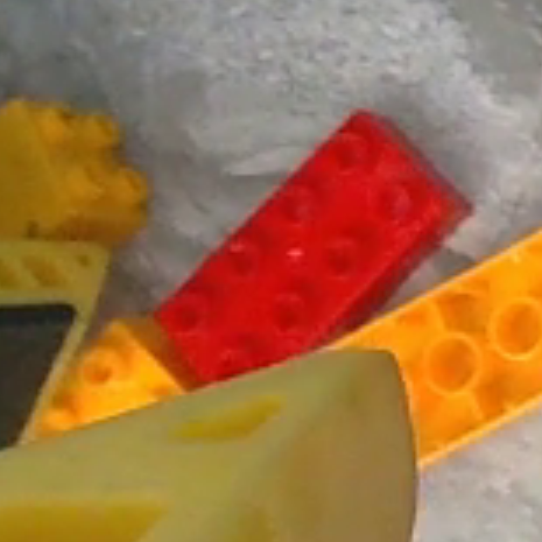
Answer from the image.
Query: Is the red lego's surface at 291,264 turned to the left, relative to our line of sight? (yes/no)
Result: yes
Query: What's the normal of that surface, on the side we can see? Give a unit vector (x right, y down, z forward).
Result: [-0.41, -0.03, -0.91]
